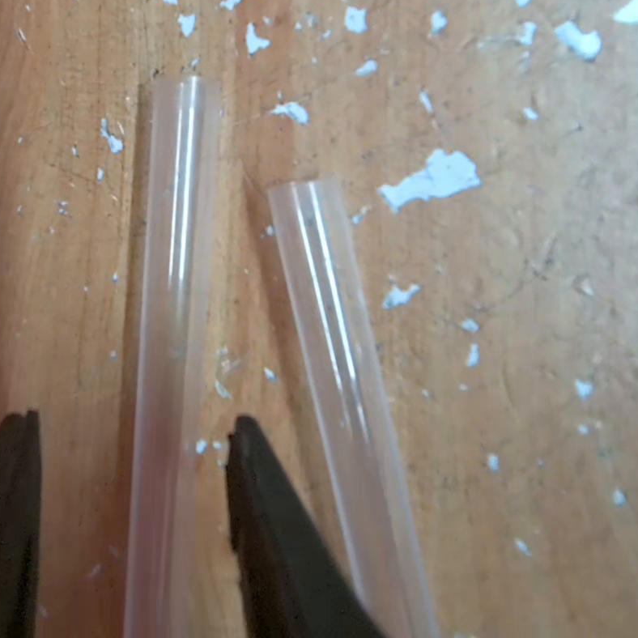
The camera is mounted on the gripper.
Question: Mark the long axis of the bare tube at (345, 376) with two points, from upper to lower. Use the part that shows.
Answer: (300, 181) and (405, 637)

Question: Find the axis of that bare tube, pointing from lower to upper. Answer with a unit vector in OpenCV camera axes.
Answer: [-0.18, -0.91, -0.37]

